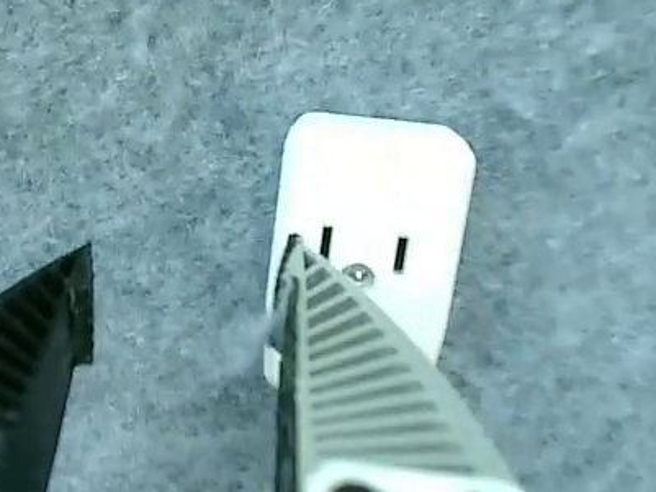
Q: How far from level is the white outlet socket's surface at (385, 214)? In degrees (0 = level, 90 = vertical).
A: 3°
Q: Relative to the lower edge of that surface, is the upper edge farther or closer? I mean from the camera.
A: closer
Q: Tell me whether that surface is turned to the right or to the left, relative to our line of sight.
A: right
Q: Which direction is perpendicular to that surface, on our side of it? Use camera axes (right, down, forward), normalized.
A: [0.15, 0.28, -0.95]
